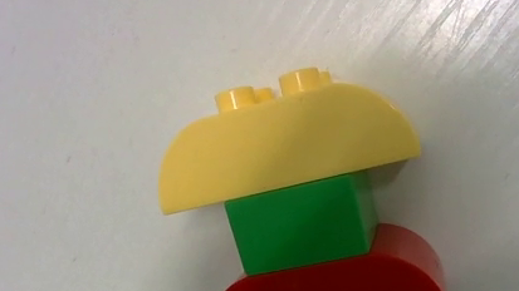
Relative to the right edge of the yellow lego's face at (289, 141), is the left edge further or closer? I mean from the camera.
further
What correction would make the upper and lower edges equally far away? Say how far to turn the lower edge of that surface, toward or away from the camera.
turn it toward the camera by 1 degree
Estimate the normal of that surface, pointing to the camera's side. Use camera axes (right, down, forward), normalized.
(-0.28, 0.03, -0.96)
